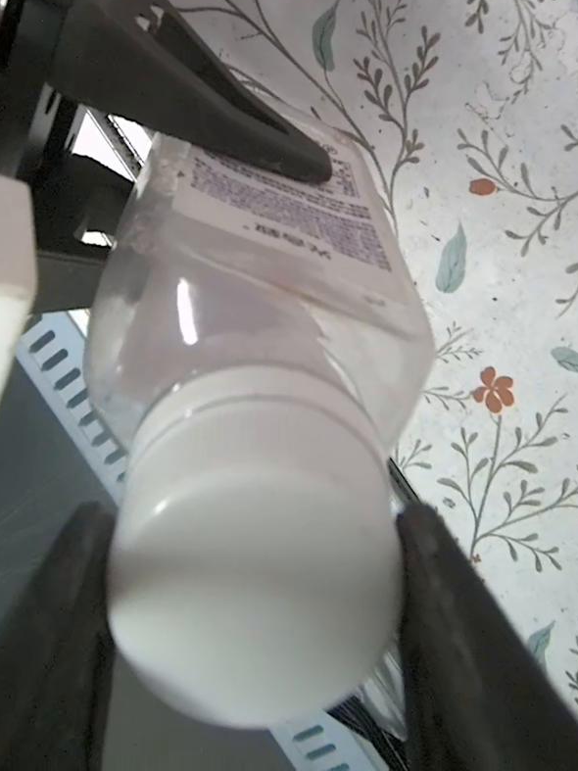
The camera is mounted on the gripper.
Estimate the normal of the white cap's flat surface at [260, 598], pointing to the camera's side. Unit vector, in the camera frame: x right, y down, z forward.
[0.05, 0.43, -0.90]

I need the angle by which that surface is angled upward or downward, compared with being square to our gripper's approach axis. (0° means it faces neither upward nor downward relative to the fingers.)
18° up

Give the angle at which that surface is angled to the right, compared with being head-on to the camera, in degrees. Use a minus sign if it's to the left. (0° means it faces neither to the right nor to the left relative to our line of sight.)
1

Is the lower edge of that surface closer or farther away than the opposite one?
farther away

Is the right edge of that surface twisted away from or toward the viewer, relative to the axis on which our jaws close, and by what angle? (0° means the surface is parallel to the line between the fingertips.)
1° away

